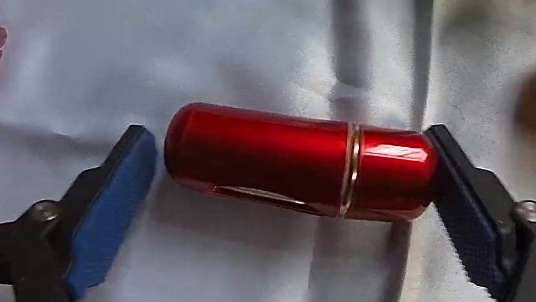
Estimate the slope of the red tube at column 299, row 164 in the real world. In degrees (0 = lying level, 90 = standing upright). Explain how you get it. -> Ends: right column 435, row 180; left column 165, row 138
Axis, left to right (right, down, forward): [0.98, 0.17, -0.10]
Up: [-0.10, -0.12, -0.99]
Result: 1°
